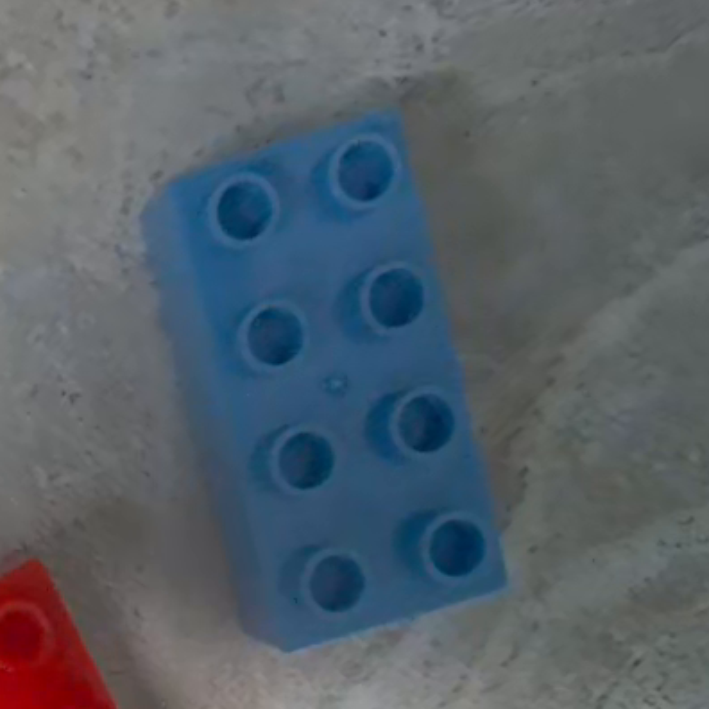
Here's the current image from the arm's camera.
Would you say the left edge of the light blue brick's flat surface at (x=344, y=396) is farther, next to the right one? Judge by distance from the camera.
no
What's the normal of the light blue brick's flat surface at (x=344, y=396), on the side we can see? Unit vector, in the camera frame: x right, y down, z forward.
[0.37, -0.07, -0.93]
